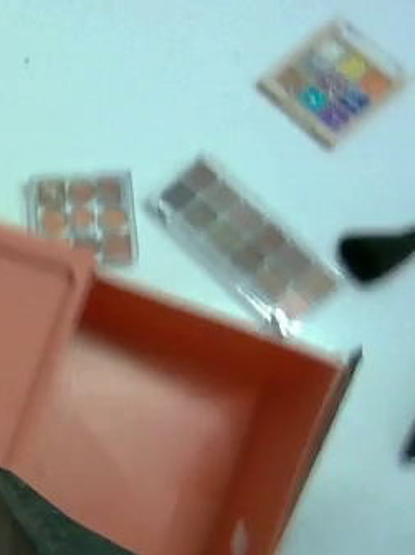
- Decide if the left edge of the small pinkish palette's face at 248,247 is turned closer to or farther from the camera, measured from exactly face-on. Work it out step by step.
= Normal (right, down, forward): [0.30, -0.35, -0.89]
Result: Closer.
